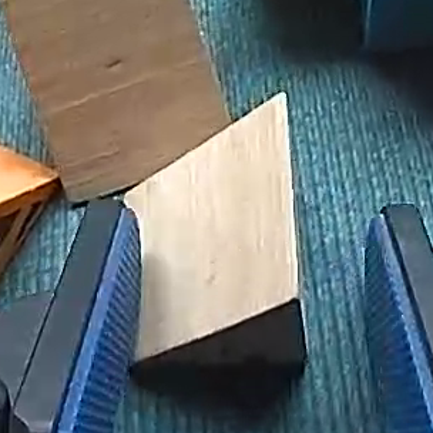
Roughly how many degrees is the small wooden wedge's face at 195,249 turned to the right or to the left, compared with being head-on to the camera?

Left by 51 degrees

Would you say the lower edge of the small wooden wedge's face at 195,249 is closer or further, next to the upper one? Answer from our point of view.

Closer

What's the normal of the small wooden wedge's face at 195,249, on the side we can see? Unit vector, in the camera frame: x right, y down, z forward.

x=-0.74, y=-0.25, z=-0.63

